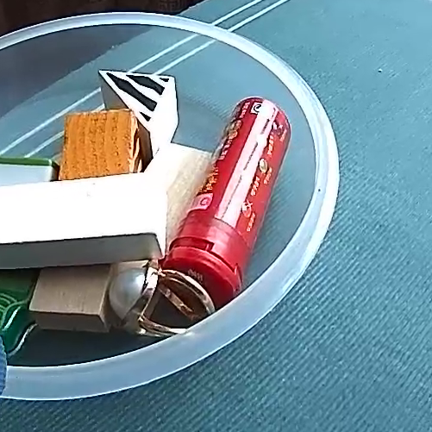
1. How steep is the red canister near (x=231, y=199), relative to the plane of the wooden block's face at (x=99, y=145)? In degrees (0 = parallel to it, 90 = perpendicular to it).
6 deg
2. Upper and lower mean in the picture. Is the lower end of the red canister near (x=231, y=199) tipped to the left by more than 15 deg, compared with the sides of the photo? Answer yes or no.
Yes
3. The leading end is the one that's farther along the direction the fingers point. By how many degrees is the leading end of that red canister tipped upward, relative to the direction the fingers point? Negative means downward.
32
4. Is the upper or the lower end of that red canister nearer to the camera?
Lower
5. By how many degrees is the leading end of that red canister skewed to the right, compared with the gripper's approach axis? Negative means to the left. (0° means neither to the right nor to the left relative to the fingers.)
22
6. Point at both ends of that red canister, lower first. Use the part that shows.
(x=187, y=296) and (x=274, y=102)
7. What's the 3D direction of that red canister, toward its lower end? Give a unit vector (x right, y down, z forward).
[-0.34, 0.74, -0.58]
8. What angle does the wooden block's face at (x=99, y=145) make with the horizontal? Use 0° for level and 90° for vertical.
8 deg
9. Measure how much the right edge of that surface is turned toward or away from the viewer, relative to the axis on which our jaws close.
1 deg toward
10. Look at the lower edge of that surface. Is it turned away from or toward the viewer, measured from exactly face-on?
Toward
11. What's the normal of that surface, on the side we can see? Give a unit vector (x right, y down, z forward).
[-0.02, -0.53, -0.85]
